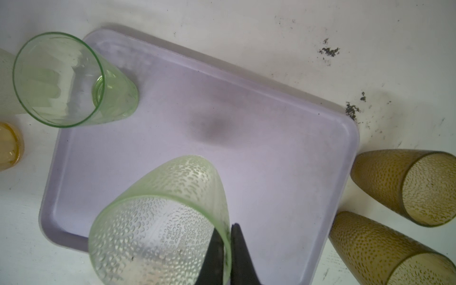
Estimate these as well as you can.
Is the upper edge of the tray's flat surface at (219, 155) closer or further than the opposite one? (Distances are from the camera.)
closer
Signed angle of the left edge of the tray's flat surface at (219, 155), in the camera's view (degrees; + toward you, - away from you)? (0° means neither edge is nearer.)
0
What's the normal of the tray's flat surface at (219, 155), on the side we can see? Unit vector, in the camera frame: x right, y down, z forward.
x=0.05, y=0.10, z=-0.99
